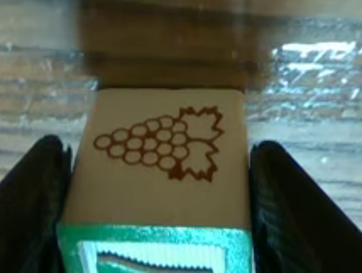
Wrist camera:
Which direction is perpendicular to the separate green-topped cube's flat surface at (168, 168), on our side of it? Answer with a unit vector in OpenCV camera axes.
(-0.03, -0.68, -0.73)
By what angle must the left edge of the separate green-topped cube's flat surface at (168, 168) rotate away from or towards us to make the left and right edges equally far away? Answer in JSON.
{"turn": "towards", "degrees": 3}
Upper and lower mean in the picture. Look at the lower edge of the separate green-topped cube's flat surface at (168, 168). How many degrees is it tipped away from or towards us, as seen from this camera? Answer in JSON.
{"direction": "towards", "degrees": 40}
